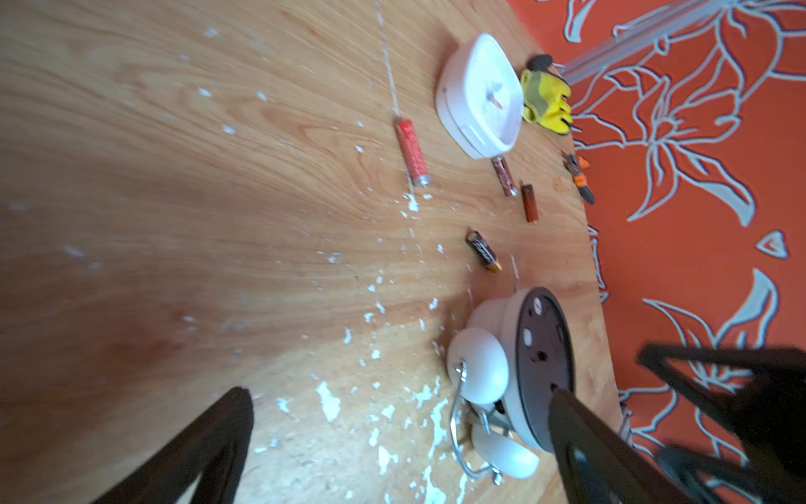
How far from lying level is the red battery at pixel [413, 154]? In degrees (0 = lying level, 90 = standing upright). 1°
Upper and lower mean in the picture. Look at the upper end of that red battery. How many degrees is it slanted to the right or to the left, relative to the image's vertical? left by 17°
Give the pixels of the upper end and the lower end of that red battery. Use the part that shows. [402, 120] and [423, 187]
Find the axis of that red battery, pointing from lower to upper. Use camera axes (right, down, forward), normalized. (-0.33, -0.94, -0.13)
